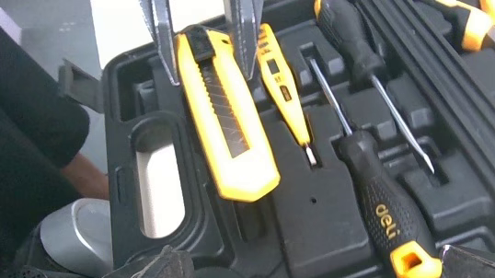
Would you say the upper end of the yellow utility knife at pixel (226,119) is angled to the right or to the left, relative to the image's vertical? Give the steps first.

Ends: upper (197,26); lower (252,201)
Result: Left

